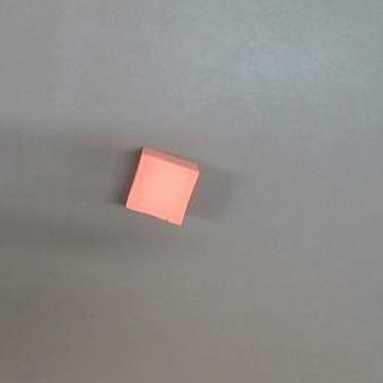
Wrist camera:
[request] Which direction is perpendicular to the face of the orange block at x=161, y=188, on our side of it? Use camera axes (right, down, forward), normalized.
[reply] (-0.03, 0.13, -0.99)
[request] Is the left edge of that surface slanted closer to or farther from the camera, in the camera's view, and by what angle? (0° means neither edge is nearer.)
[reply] farther by 5 degrees
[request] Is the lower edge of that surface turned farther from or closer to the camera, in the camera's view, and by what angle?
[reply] farther by 7 degrees
